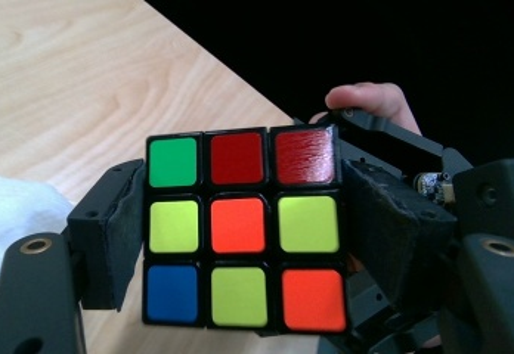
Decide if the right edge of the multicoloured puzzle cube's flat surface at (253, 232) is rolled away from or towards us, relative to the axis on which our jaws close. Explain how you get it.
Normal (right, down, forward): [-0.03, -0.23, -0.97]
Line between the fingertips: [0.99, 0.00, 0.15]
Result: towards
